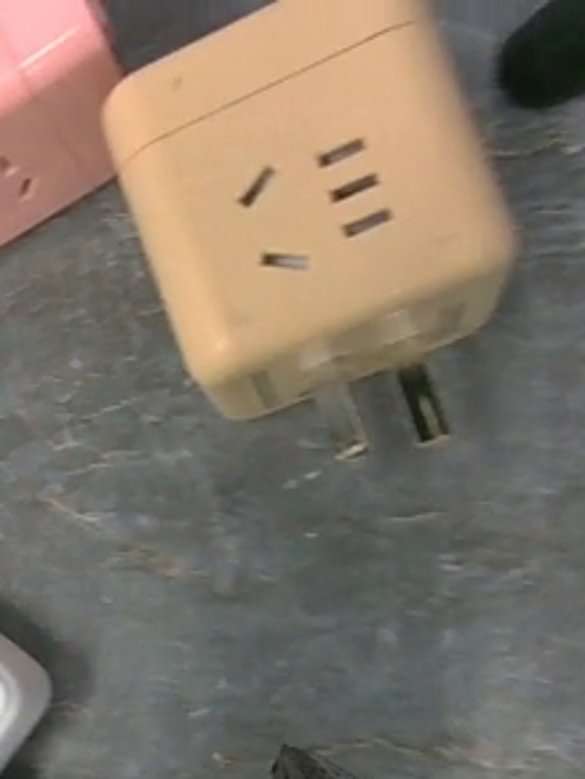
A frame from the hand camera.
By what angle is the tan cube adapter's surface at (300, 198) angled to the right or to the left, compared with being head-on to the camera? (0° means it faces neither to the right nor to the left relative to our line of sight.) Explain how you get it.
Normal (right, down, forward): (-0.05, -0.18, -0.98)
Result: 3 deg to the left.
